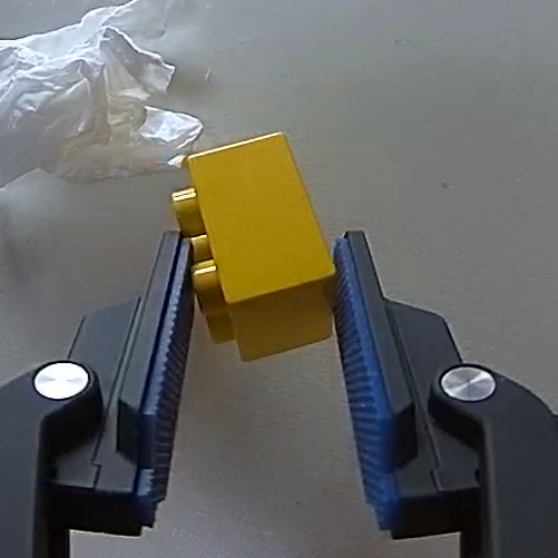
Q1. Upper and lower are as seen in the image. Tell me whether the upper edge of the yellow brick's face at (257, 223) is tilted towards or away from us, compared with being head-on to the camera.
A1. Away.

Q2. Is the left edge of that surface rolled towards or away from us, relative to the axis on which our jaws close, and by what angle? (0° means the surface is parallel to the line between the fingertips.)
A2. Away by 8°.

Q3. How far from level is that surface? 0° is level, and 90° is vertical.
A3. 7°.

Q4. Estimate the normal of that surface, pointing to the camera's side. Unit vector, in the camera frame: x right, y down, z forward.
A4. [-0.10, -0.31, -0.94]

